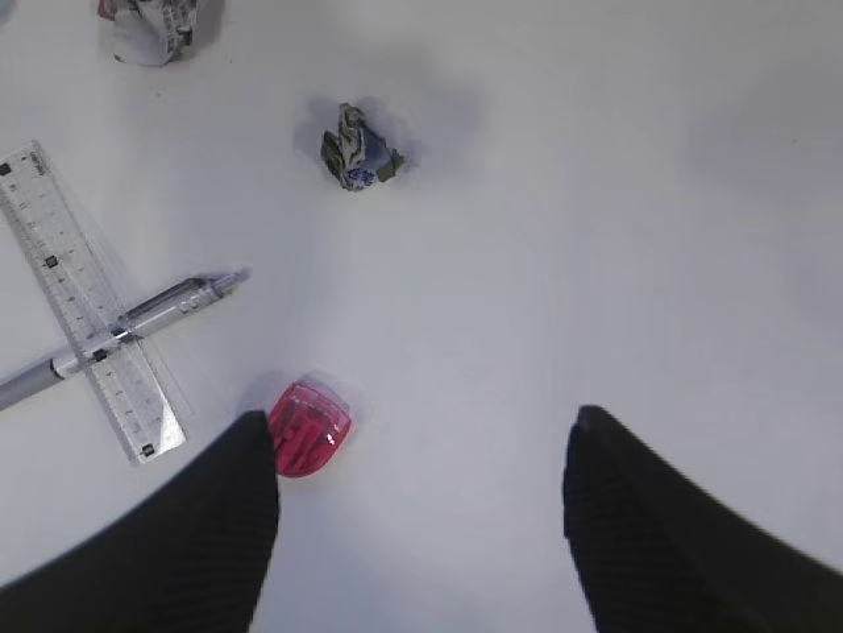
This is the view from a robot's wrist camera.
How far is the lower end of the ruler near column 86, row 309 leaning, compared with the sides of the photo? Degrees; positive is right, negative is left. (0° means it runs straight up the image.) 27
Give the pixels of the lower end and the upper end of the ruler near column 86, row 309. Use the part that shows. column 161, row 454 and column 4, row 150
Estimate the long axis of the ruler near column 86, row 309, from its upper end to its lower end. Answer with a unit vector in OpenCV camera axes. [0.43, 0.90, 0.10]
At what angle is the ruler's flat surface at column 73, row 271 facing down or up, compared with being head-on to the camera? 2° down
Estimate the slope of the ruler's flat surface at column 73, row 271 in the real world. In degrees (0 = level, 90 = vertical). 1°
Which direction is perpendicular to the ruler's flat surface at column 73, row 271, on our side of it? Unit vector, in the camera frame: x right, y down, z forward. [0.06, 0.09, -0.99]
